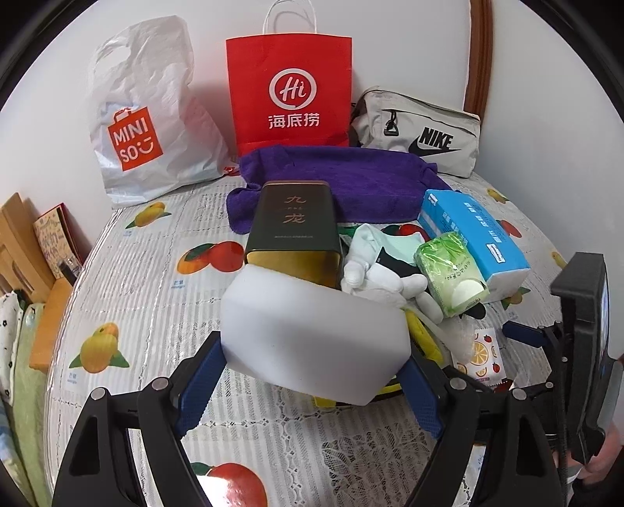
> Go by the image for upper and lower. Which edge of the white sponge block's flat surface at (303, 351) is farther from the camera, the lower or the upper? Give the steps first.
Normal (right, down, forward): [-0.15, 0.36, -0.92]
Result: lower
